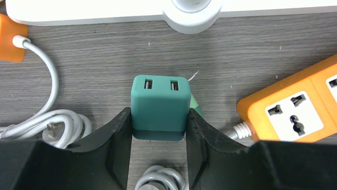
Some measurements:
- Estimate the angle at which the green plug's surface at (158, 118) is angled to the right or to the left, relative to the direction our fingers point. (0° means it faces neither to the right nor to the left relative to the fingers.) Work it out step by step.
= Normal (right, down, forward): [0.03, 0.54, -0.84]
Fingers: [-0.03, -0.78, 0.63]
Result: To the left by 1°
